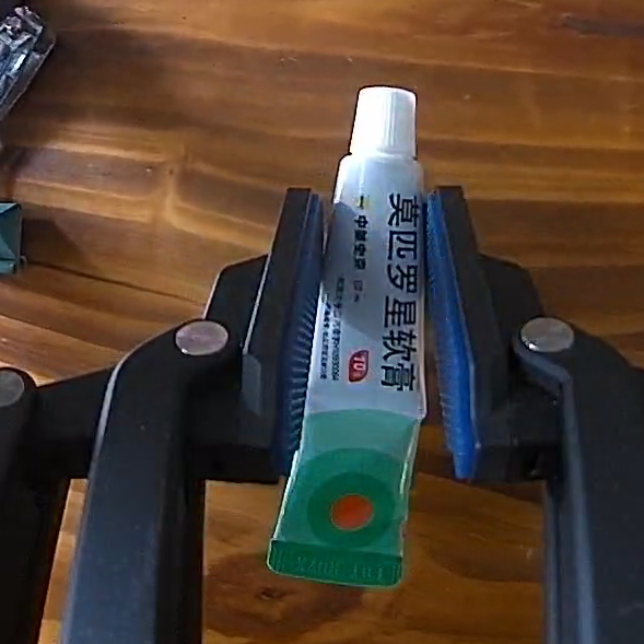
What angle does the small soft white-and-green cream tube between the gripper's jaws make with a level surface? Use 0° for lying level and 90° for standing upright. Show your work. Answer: Ends: upper x=390, y=88; lower x=341, y=584
Axis, lower to upper (right, down, forward): (0.13, -0.93, 0.36)
Up: (-0.18, -0.02, -0.98)
Result: 21°
